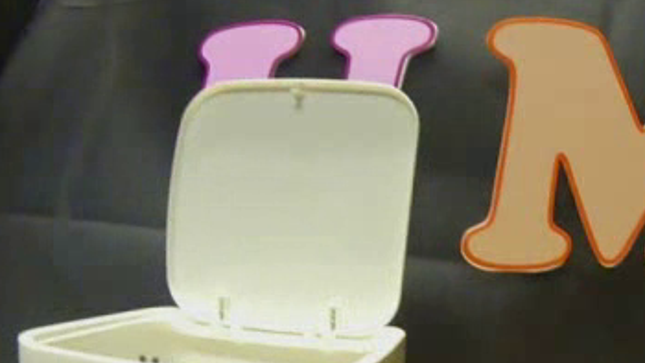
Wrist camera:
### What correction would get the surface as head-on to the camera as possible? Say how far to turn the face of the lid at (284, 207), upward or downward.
turn it up by 3 degrees

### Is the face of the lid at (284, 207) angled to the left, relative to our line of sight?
yes

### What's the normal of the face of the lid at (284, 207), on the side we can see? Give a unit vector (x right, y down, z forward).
x=-0.28, y=0.00, z=-0.96

